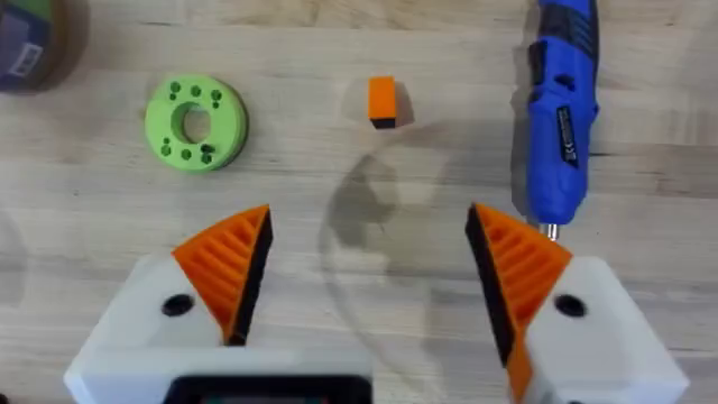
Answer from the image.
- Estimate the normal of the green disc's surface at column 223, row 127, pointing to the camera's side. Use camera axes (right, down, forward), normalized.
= [-0.09, 0.09, -0.99]
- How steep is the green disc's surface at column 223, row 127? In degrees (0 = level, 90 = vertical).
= 0°
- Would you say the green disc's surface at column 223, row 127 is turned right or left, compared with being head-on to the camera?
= left
